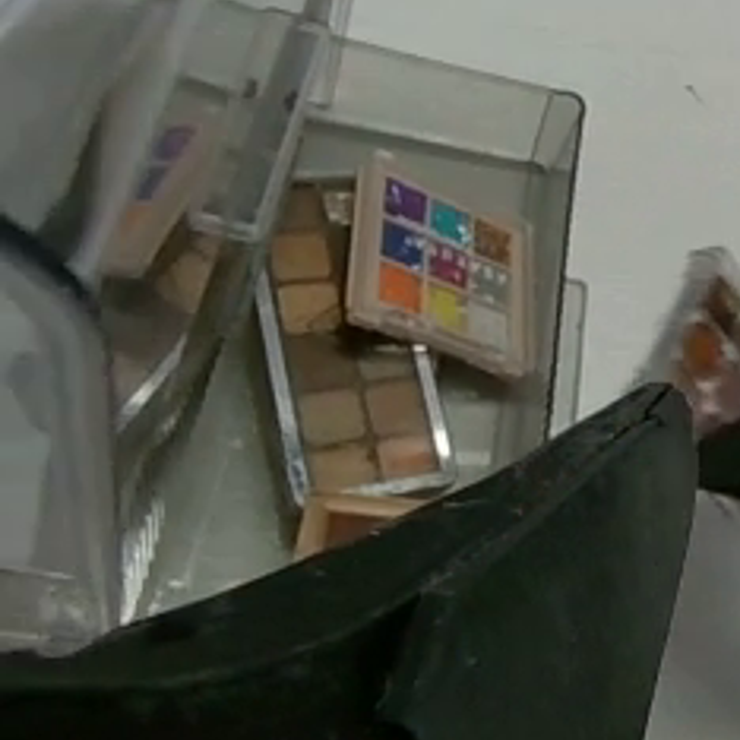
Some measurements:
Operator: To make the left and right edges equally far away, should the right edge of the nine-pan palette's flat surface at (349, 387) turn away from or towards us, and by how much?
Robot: turn it towards us by 11°
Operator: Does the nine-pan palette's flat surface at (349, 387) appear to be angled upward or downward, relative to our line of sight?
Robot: upward
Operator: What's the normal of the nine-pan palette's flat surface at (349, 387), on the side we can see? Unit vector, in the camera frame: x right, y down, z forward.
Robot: (0.18, -0.41, -0.89)
